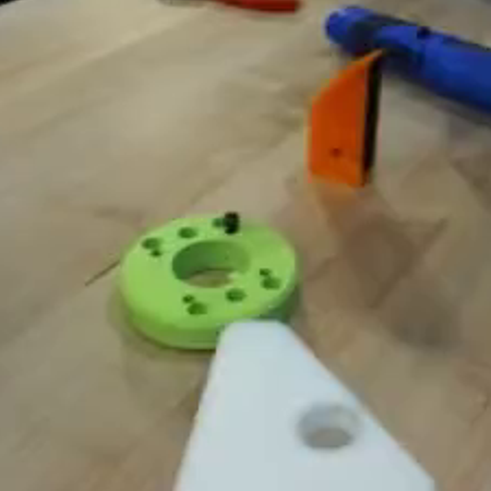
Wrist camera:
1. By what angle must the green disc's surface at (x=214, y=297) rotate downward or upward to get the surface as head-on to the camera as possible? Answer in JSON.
{"turn": "down", "degrees": 48}
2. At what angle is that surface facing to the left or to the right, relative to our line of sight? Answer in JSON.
{"direction": "left", "degrees": 5}
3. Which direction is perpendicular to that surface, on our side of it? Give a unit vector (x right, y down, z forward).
(-0.03, -0.79, -0.62)
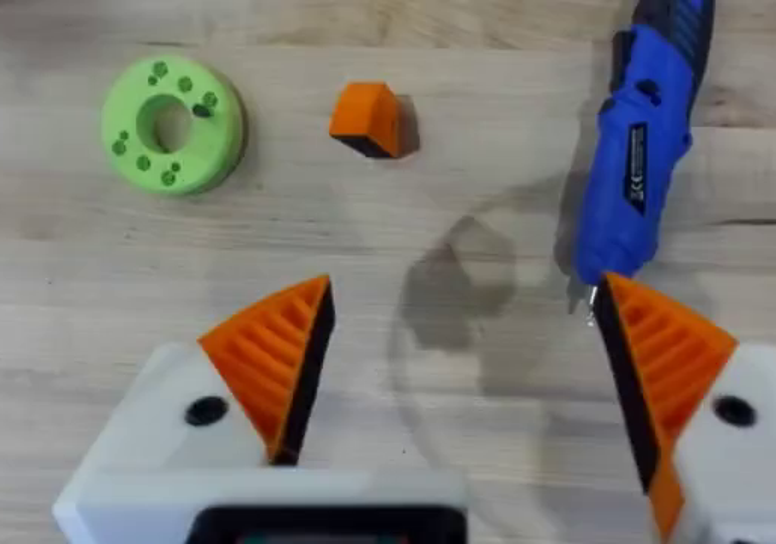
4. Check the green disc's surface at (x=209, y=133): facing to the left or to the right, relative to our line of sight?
Left
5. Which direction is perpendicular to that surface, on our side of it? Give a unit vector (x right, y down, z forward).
(-0.20, 0.07, -0.98)
